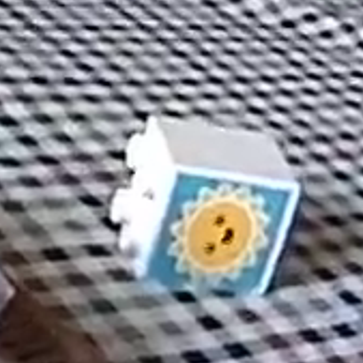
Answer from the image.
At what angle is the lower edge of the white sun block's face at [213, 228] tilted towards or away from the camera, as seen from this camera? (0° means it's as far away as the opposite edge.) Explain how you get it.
Normal (right, down, forward): (0.23, 0.43, -0.87)
Result: 29 deg away
